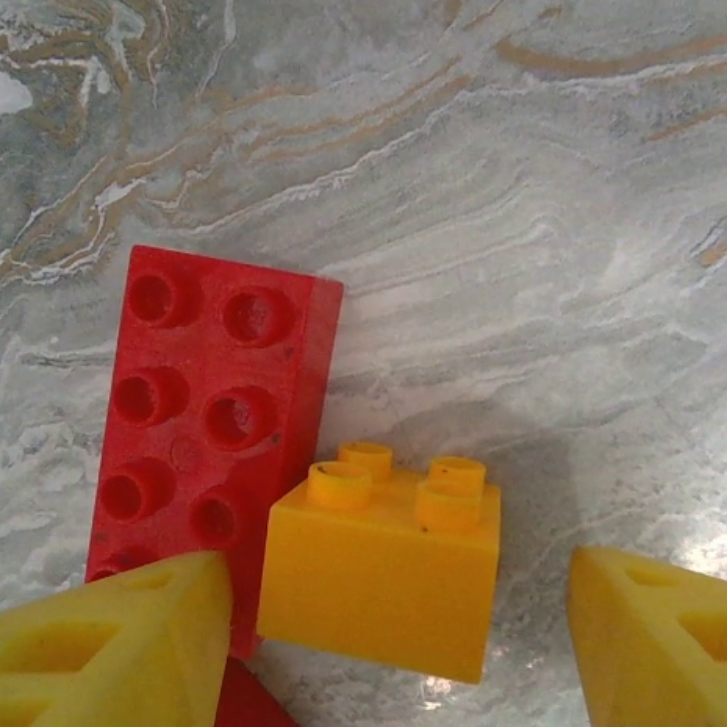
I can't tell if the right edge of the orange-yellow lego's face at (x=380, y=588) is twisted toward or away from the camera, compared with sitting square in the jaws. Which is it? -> toward
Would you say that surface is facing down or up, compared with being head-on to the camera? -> down
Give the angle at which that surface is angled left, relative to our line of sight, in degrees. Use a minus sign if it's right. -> 12
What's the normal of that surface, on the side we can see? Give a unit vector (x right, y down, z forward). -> [-0.22, 0.08, -0.97]
